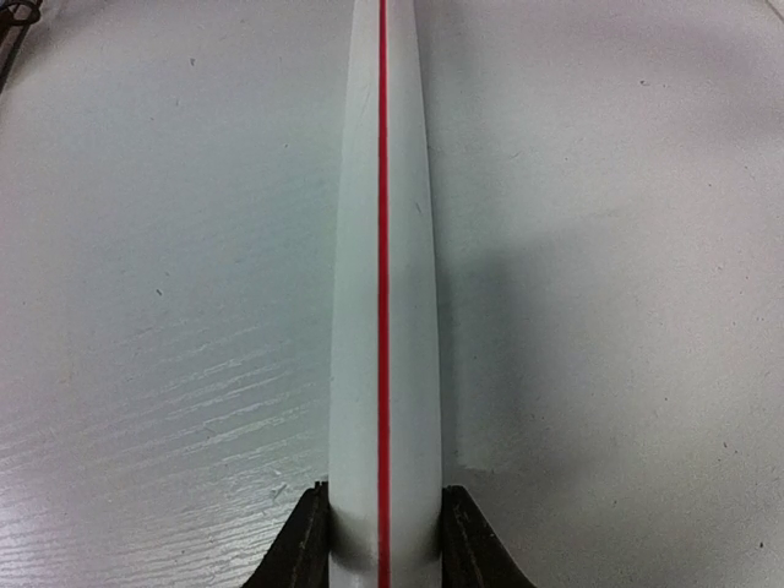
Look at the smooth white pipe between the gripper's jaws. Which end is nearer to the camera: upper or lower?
lower
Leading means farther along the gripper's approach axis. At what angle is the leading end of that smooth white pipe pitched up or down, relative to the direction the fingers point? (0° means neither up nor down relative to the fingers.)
43° up
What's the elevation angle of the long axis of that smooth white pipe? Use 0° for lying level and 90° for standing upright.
1°
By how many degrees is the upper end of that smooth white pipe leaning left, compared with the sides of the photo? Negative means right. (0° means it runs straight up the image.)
0
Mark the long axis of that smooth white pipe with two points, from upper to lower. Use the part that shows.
(x=384, y=0) and (x=387, y=587)
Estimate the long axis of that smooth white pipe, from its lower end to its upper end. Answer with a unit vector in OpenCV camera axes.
x=-0.01, y=-0.93, z=0.36
